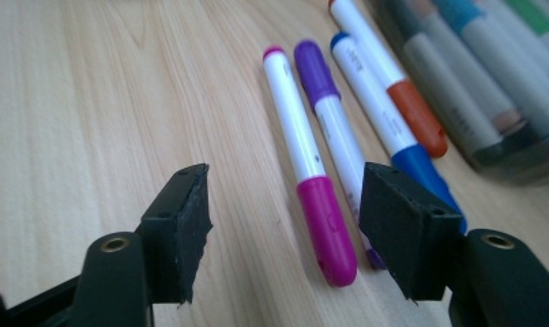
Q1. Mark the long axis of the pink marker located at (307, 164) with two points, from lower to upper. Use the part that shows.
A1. (344, 285) and (271, 47)

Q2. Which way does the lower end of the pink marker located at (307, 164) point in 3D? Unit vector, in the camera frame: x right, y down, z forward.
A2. x=0.22, y=0.87, z=-0.45

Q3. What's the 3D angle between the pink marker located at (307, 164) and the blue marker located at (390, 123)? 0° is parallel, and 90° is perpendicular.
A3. 8°

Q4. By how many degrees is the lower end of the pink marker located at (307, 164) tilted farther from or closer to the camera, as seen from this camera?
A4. closer to the camera by 29°

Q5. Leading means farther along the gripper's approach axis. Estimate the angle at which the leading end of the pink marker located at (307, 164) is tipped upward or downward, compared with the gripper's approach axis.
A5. upward by 44°

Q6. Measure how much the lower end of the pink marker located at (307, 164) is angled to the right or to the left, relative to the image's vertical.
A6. to the right by 17°

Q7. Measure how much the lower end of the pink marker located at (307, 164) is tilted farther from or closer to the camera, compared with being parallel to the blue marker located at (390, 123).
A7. closer to the camera by 3°

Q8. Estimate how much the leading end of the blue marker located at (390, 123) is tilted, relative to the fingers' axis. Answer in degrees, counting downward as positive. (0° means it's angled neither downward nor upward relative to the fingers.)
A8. -44

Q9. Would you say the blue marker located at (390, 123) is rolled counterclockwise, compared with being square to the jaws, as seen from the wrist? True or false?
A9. true

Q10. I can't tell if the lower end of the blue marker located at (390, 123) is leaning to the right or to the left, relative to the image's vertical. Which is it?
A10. to the right

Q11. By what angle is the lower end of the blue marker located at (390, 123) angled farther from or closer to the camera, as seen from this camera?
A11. closer to the camera by 24°

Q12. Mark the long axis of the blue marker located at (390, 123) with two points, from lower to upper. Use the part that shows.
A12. (451, 216) and (333, 37)

